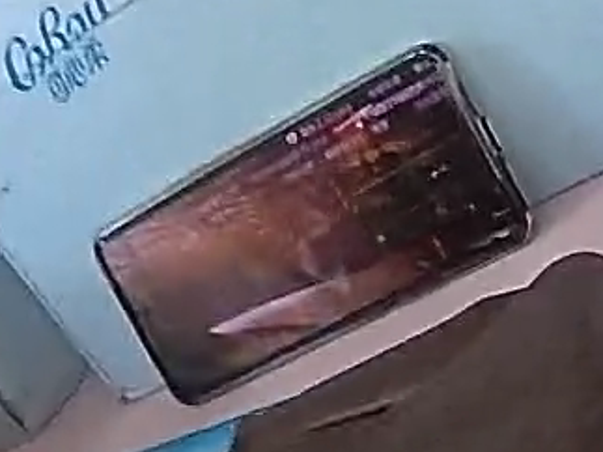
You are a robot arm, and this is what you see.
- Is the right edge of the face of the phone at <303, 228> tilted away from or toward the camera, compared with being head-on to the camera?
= toward
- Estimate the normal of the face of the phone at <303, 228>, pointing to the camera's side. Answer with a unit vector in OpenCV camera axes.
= x=-0.39, y=0.25, z=-0.88
